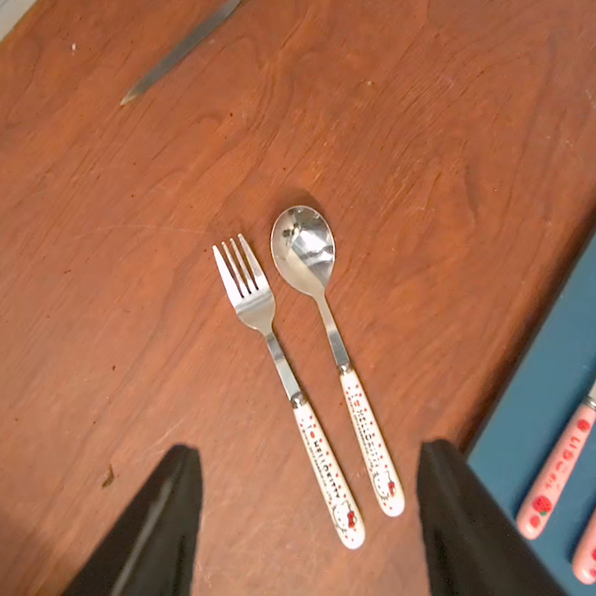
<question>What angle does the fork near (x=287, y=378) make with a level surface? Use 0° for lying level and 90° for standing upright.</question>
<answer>3 degrees</answer>
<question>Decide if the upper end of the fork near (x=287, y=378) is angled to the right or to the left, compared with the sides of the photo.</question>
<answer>to the left</answer>
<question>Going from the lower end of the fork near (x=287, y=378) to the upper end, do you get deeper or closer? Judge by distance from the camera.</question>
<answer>closer</answer>
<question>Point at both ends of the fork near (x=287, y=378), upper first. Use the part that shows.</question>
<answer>(x=227, y=238) and (x=360, y=545)</answer>
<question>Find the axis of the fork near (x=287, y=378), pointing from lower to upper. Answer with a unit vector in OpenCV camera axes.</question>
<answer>x=-0.43, y=-0.89, z=-0.11</answer>
